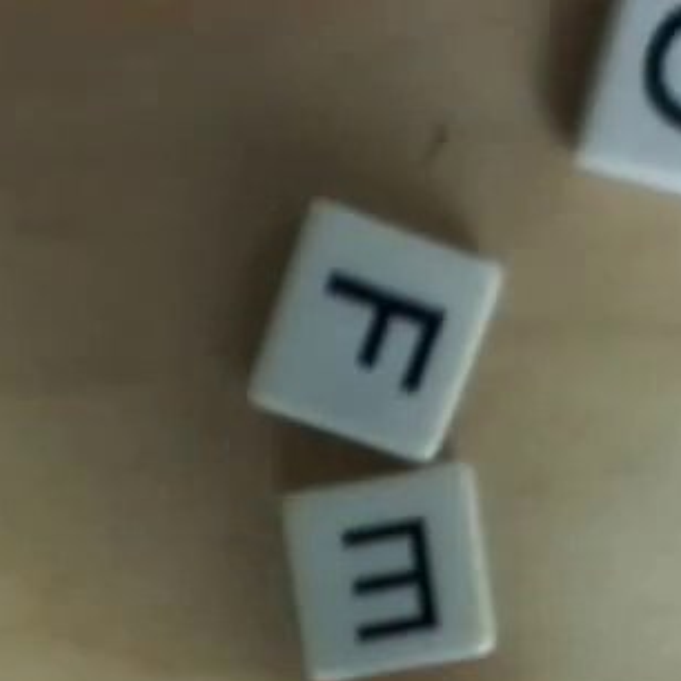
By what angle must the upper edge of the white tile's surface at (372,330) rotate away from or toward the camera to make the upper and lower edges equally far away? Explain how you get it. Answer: Normal (right, down, forward): [0.09, 0.08, -0.99]
Result: turn it 4 degrees away from the camera
